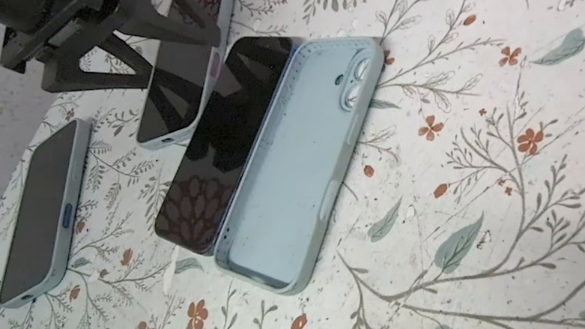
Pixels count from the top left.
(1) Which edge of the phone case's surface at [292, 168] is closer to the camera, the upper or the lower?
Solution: Lower.
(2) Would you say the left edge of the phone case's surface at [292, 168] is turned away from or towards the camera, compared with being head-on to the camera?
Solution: Away.
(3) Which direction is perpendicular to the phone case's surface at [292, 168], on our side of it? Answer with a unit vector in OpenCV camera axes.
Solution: [-0.67, -0.39, -0.63]
